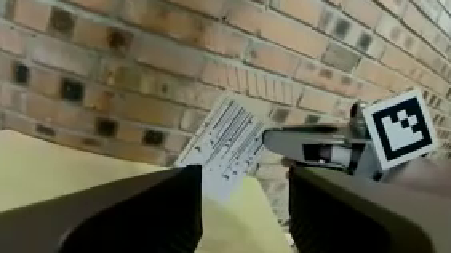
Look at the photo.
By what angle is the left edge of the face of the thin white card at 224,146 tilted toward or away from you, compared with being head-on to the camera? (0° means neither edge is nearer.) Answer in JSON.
{"direction": "away", "degrees": 17}
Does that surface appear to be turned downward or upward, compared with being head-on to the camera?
down
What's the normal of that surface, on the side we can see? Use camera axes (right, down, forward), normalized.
[-0.28, 0.18, -0.94]
